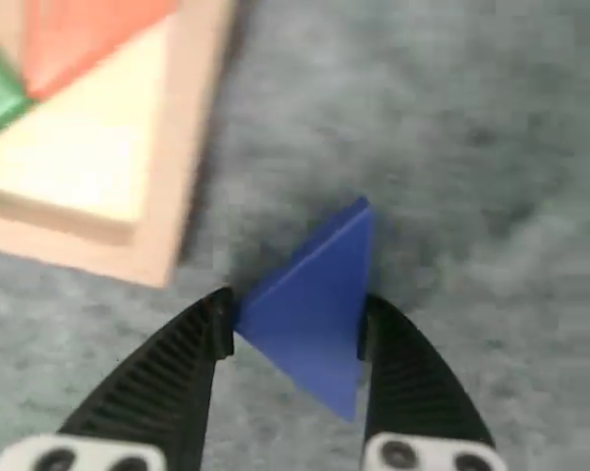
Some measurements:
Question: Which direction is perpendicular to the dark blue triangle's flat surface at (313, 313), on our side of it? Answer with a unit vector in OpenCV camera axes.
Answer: [0.07, 0.47, -0.88]

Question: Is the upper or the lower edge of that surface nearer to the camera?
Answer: the upper edge

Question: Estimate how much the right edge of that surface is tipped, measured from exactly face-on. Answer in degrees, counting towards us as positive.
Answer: -8

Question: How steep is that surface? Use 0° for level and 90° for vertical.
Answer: 5°

